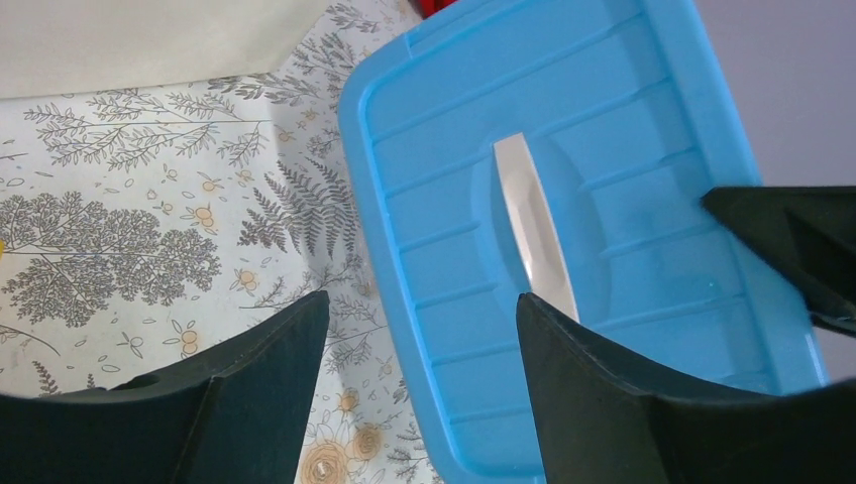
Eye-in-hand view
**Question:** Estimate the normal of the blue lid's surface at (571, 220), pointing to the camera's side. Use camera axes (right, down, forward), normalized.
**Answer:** [-0.41, 0.01, -0.91]

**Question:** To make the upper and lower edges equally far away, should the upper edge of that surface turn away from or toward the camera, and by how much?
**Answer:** Turn it 2° toward the camera.

